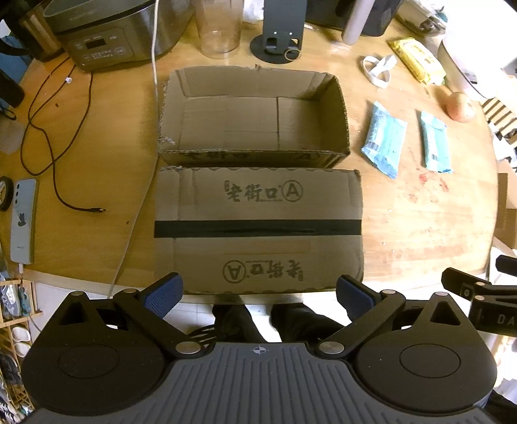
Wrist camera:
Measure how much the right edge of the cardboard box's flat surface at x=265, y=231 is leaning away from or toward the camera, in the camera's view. 7° away
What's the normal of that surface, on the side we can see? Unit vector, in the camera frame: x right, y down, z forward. (0.09, -0.14, -0.99)
